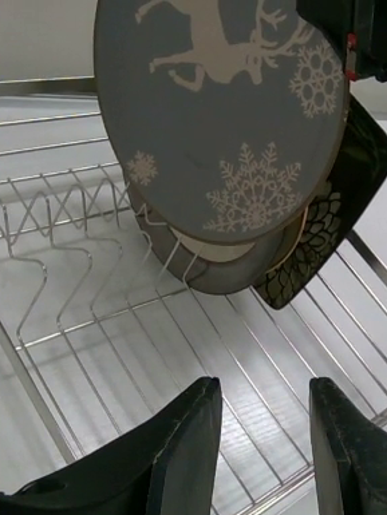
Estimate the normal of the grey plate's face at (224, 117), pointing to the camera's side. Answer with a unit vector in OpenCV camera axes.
x=-0.59, y=0.23, z=-0.78
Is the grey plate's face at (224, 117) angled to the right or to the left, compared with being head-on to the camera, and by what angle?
33 degrees to the left
